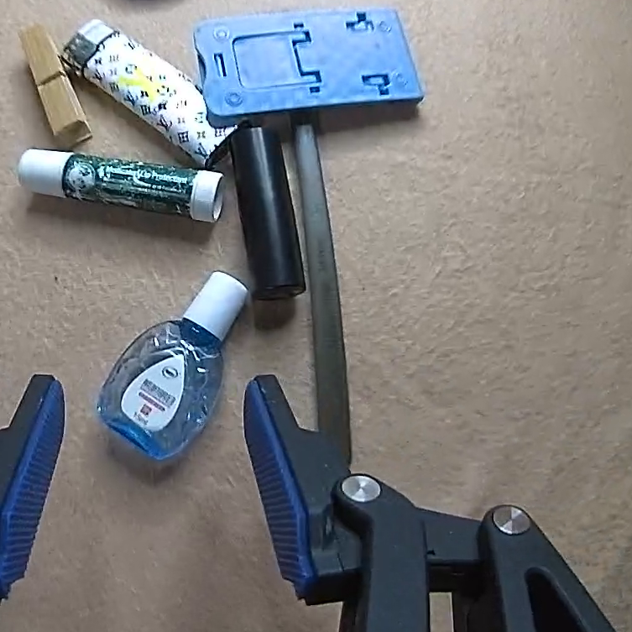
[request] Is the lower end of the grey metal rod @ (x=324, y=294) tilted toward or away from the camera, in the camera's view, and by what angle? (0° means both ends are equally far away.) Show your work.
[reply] Ends: lower (x=334, y=466); upper (x=300, y=123)
Axis, upper to lower (right, down, forward): x=0.09, y=0.99, z=-0.12
Result: toward the camera by 10°
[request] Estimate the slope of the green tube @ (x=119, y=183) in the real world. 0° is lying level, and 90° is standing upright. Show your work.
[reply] Ends: left (x=16, y=166); right (x=223, y=202)
Axis, right to left (right, down, forward): x=-0.97, y=-0.22, z=-0.02
Up: x=0.07, y=-0.18, z=-0.98
Result: 0°
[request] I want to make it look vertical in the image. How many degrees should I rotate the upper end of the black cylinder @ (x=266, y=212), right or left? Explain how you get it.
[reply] Ends: upper (x=247, y=124); lower (x=283, y=300)
Result: turn it right by 11°
